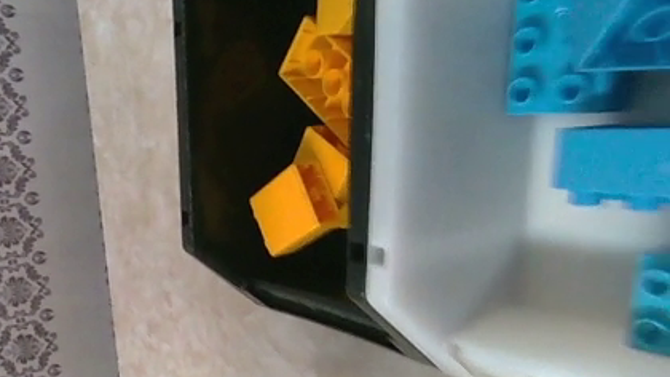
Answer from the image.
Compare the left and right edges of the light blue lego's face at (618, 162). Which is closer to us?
The right edge

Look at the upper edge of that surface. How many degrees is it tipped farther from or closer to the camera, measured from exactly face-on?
Closer to the camera by 7 degrees

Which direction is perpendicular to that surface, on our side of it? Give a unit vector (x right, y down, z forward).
x=-0.72, y=0.14, z=-0.68

